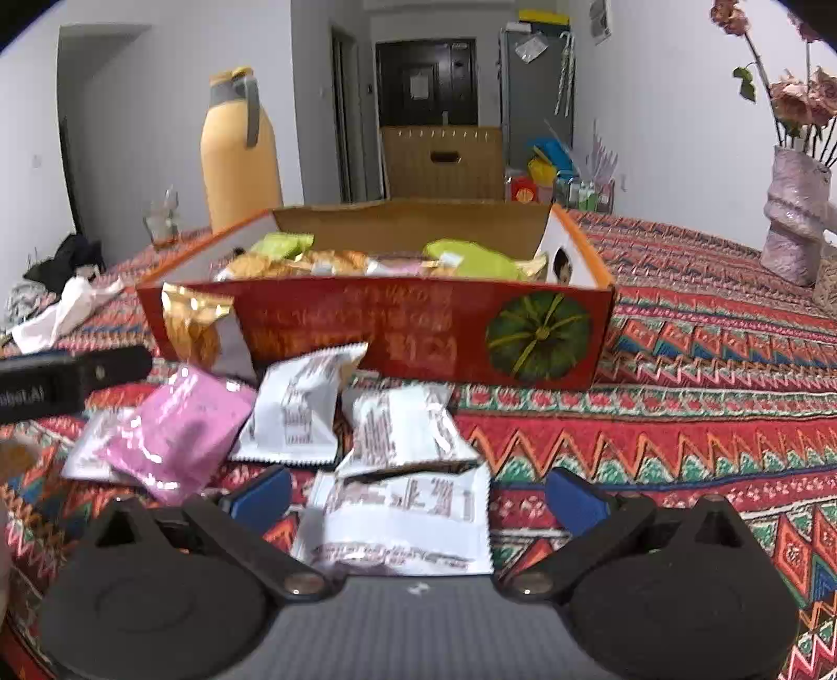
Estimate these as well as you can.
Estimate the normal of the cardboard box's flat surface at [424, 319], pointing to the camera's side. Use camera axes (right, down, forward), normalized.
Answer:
x=-0.16, y=0.55, z=-0.82
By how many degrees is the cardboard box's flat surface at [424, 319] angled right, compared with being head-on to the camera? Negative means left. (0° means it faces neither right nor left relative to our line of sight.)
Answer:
-10
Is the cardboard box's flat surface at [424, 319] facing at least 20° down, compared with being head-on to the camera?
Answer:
yes
